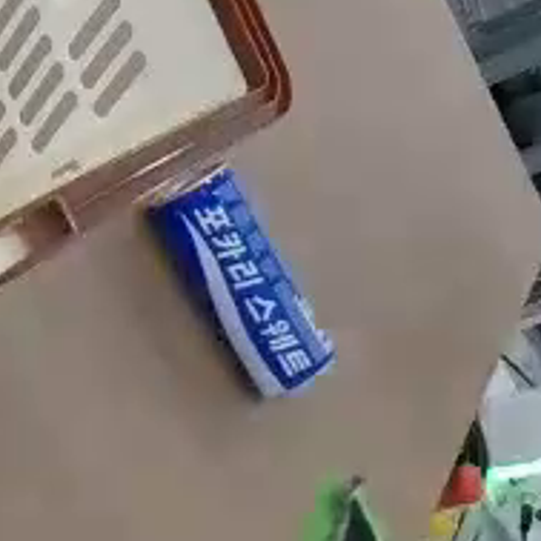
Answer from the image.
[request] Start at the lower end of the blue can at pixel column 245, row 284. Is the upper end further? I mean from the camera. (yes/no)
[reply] no
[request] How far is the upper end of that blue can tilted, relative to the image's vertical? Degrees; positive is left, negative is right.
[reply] 32
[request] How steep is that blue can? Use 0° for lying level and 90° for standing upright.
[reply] 4 deg
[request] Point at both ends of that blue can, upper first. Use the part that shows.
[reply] column 184, row 186 and column 308, row 381
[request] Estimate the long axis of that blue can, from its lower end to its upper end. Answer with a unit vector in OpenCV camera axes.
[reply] x=-0.53, y=-0.84, z=-0.14
